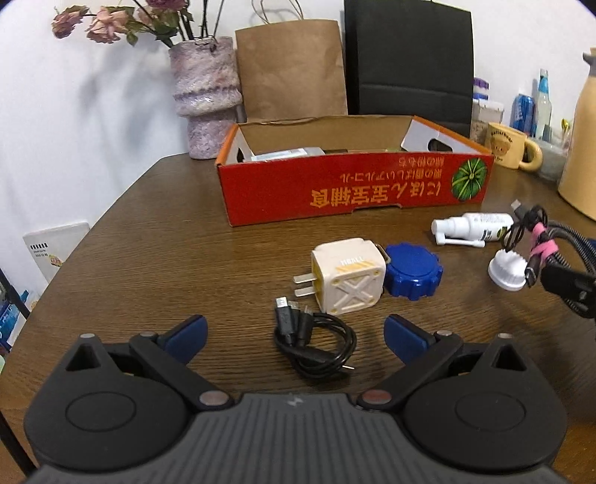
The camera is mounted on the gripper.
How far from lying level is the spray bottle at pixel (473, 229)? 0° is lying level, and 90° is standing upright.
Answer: 7°
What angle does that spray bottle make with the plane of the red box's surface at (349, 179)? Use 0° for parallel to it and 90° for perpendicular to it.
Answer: 8°
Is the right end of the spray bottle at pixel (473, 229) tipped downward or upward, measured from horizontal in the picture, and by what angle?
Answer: 8° up
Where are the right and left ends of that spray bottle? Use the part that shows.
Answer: (513, 223) and (432, 235)
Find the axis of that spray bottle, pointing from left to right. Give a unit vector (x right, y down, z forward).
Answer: (0.98, -0.14, -0.13)
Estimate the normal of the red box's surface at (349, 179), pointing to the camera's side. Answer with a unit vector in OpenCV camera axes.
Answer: (0.13, 0.62, -0.78)
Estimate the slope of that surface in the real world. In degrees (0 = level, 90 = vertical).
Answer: 86°
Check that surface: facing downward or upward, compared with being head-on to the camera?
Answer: down
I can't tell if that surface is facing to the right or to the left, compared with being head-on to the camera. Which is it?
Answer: right
